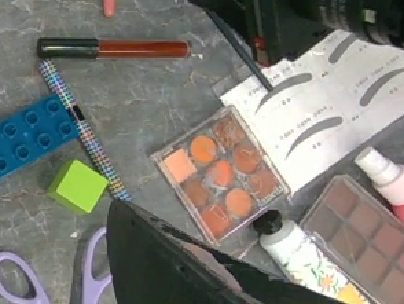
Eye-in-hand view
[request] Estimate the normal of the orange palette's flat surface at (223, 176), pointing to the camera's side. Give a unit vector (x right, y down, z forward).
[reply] x=0.48, y=-0.16, z=-0.86
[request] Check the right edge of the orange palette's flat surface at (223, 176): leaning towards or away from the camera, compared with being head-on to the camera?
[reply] Away.
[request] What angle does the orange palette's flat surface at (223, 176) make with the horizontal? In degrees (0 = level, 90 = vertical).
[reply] 2 deg.
